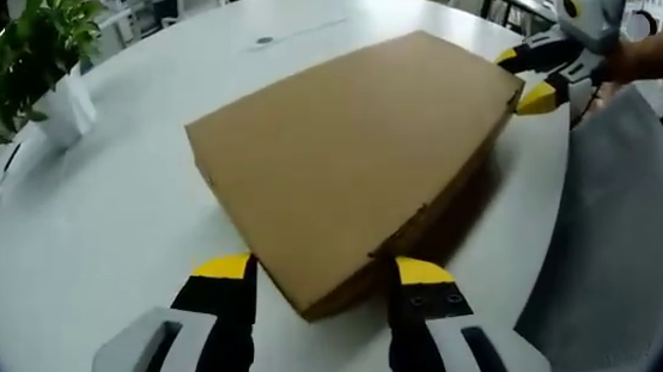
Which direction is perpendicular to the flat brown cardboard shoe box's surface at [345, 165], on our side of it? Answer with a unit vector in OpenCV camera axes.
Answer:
[-0.01, -0.57, -0.82]
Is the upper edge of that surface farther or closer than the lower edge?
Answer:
Farther
